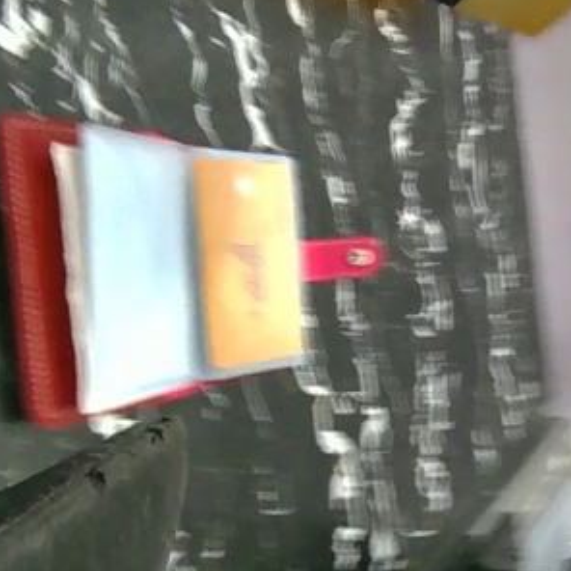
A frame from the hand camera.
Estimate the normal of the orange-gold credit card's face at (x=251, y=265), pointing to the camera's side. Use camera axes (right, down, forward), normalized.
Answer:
(0.72, -0.04, -0.69)
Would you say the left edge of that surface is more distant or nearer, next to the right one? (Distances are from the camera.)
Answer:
Nearer.
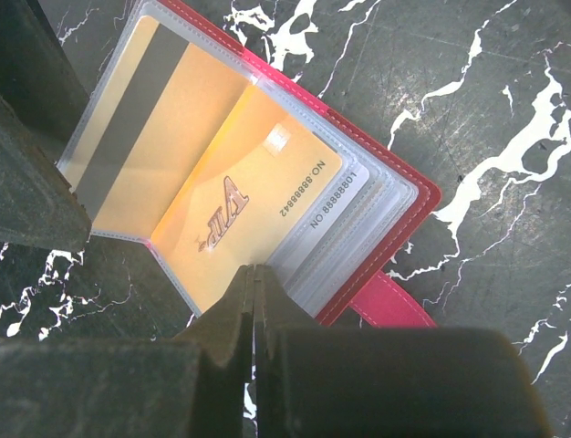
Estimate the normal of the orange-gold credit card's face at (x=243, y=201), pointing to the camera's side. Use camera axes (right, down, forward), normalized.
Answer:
(-0.47, -0.02, -0.88)
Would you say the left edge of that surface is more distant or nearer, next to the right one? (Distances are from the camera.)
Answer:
More distant.
